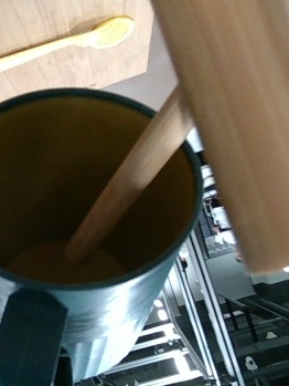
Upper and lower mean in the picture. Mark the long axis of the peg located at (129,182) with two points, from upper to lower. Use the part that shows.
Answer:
(193,97) and (70,260)
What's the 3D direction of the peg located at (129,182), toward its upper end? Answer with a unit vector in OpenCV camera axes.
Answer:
x=0.44, y=-0.54, z=-0.72
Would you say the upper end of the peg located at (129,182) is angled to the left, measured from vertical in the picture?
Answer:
no
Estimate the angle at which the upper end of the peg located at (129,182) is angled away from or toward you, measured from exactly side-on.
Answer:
49 deg toward me
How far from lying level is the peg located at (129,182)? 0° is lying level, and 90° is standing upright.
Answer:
16 deg
